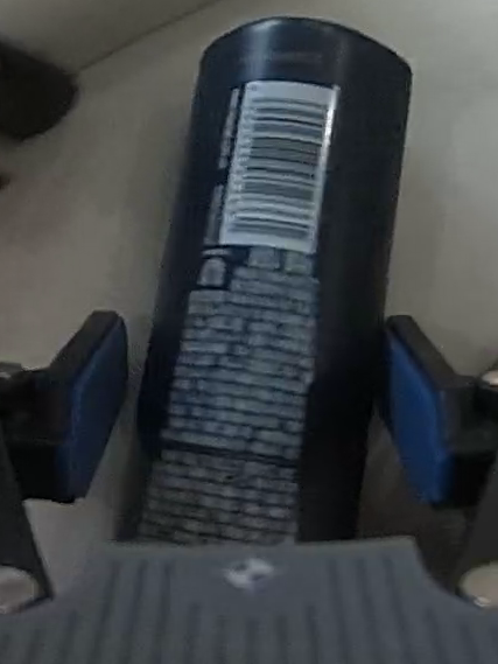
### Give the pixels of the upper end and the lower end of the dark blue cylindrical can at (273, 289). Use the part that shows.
(307, 18) and (236, 558)

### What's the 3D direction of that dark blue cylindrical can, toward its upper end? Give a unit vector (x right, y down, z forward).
x=0.13, y=-0.97, z=0.21

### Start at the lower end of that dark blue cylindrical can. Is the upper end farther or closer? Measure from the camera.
Farther

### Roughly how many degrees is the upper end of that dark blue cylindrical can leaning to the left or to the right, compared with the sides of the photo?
To the right by 8 deg

